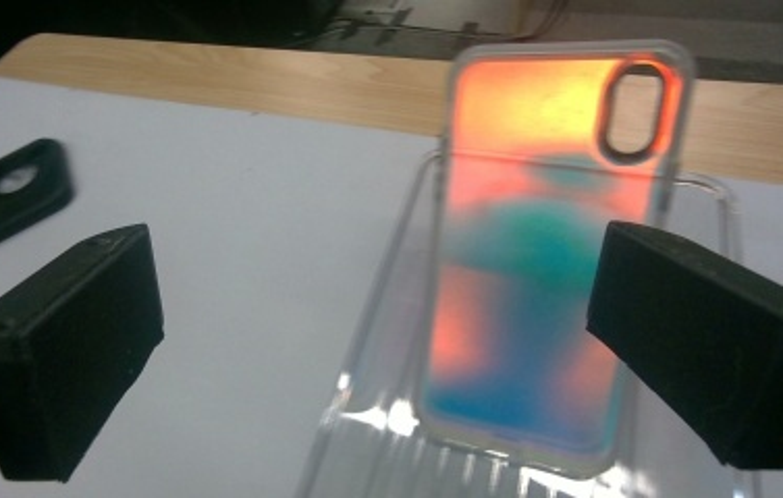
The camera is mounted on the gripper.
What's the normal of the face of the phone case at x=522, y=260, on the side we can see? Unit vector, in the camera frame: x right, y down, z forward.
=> [-0.23, 0.13, -0.96]
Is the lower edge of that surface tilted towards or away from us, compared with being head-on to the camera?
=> Away
